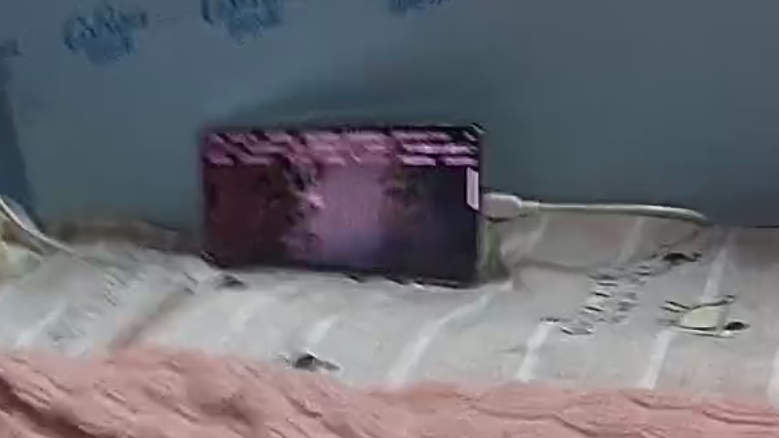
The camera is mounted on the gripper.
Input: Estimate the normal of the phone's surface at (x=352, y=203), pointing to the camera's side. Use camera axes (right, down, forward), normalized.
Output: [-0.47, 0.05, -0.88]
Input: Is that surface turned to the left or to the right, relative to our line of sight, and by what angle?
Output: To the left by 30°
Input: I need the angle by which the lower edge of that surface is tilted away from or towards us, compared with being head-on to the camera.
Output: Away from us by 3°
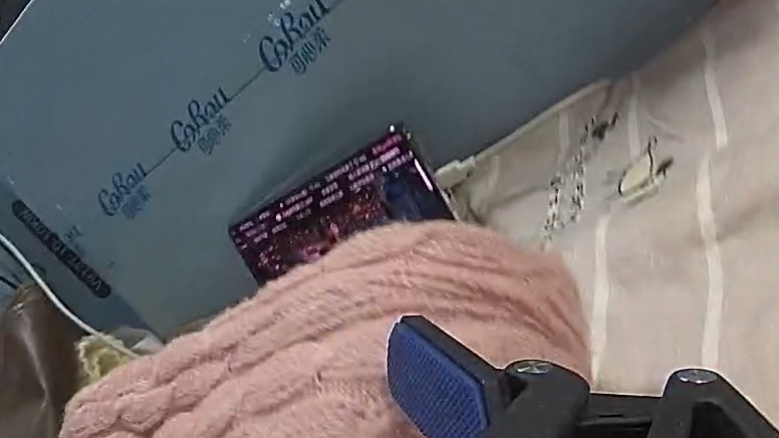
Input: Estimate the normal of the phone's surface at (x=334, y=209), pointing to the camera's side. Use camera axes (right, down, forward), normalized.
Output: [-0.50, 0.34, -0.80]
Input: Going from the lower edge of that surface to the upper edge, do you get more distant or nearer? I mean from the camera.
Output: Nearer
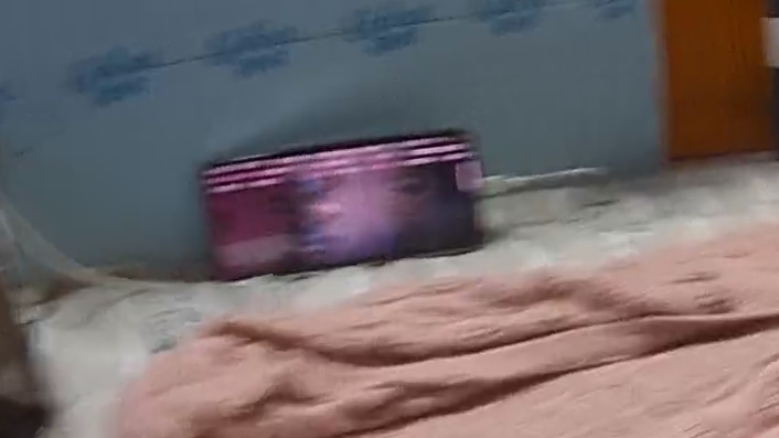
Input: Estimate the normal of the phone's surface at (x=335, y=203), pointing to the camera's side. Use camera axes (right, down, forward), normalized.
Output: [0.07, -0.10, -0.99]
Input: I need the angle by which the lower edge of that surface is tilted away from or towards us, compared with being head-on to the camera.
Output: Towards us by 7°
